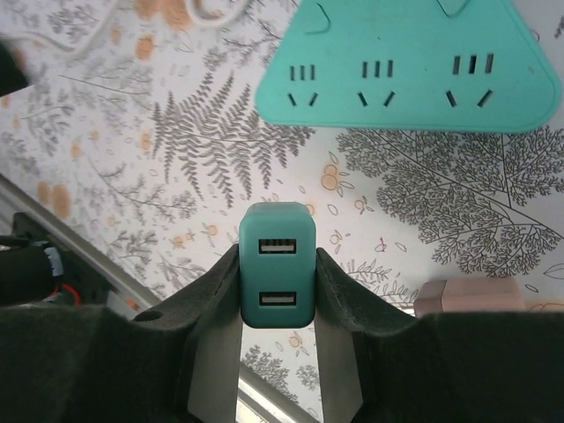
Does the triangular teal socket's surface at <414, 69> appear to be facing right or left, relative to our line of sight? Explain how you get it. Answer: Normal (right, down, forward): [-0.52, 0.27, -0.81]
Result: Left
